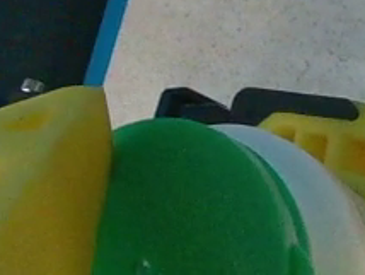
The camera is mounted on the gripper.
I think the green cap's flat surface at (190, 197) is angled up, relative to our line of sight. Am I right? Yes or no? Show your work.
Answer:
Normal (right, down, forward): x=-0.42, y=-0.29, z=-0.86
Result: Yes
